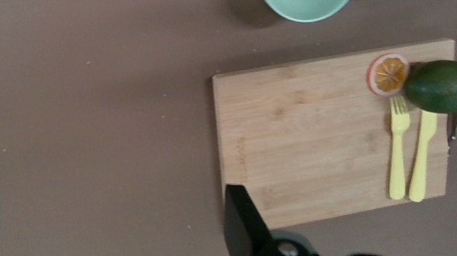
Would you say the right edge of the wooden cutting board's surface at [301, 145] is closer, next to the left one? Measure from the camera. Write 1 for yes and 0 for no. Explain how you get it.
Normal (right, down, forward): (0.31, 0.39, -0.87)
Result: 0
